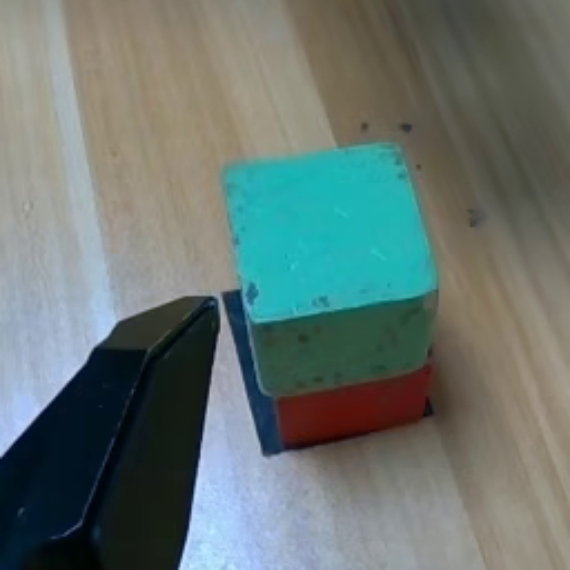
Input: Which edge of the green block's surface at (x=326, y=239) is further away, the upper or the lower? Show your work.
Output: Normal (right, down, forward): [-0.05, -0.49, -0.87]
Result: Upper.
